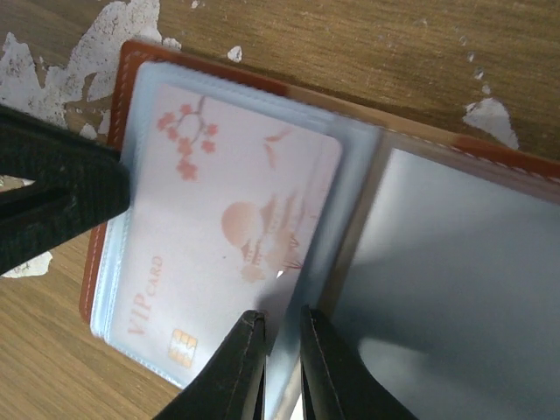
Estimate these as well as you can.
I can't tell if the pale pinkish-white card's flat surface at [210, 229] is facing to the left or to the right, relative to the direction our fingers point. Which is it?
To the left
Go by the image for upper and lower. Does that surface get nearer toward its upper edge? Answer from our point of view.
Yes
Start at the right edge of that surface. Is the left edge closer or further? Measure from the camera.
Further
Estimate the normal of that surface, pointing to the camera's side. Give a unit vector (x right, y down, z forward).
[-0.35, 0.14, -0.93]
